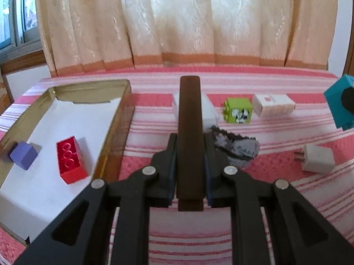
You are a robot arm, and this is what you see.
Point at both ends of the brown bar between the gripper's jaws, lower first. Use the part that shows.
<190, 211> and <190, 76>
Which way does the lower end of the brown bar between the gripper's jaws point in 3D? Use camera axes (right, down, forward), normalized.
[-0.04, 0.89, -0.45]
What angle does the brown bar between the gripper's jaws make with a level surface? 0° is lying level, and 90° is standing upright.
21°
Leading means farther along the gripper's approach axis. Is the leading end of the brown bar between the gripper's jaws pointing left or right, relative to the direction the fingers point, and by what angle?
0°
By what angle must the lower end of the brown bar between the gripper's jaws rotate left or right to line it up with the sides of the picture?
0°
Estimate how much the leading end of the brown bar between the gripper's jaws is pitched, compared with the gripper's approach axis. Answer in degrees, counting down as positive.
-35
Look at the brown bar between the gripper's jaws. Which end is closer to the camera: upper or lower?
lower
